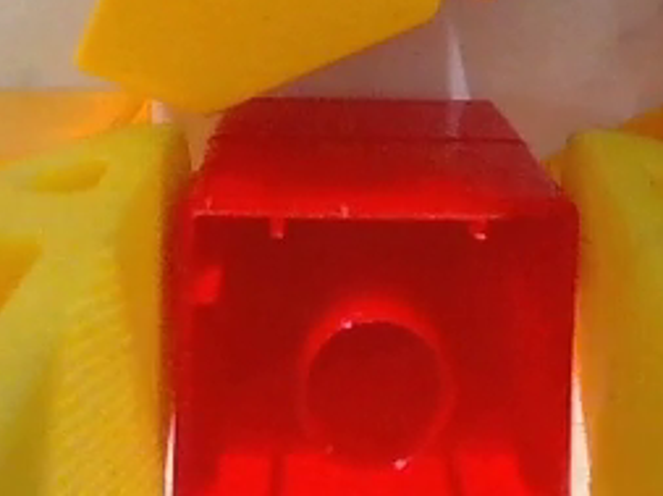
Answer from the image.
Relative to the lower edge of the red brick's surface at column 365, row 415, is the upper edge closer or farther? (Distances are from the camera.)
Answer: closer
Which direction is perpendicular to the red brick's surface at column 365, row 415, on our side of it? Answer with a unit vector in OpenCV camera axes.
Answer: (-0.01, 0.35, -0.94)
